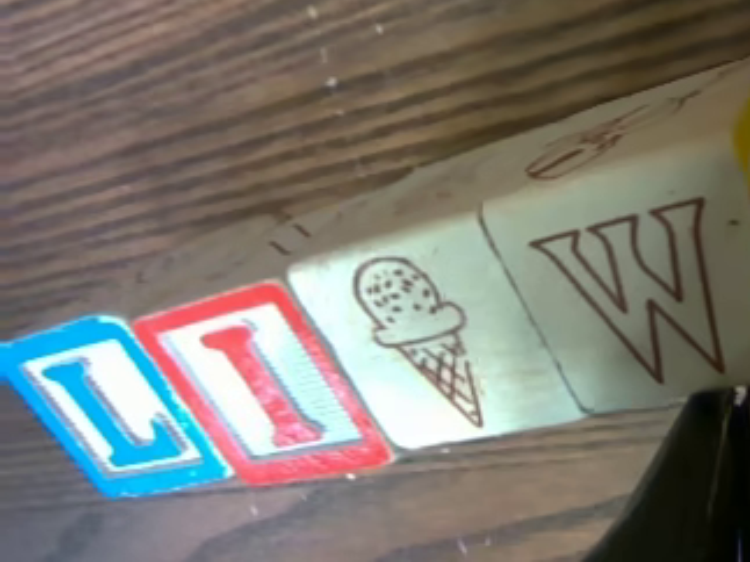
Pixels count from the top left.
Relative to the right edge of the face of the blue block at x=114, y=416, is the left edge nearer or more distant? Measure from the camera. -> More distant.
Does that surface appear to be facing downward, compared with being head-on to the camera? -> Yes.
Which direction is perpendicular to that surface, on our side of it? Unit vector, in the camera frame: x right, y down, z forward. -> (-0.57, 0.51, -0.64)
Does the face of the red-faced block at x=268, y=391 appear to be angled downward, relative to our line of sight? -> Yes.
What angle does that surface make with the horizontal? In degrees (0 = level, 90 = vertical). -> 1 degree.
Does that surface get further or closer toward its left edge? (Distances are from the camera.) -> Further.
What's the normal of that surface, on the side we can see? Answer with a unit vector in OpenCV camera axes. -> (-0.56, 0.51, -0.65)
